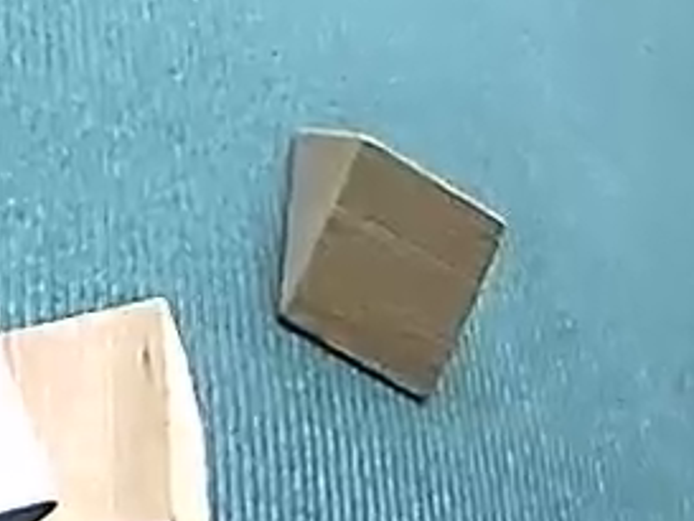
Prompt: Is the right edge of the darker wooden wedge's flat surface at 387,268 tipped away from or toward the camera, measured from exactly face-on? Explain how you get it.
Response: Normal (right, down, forward): x=0.43, y=0.09, z=-0.90
Result: away

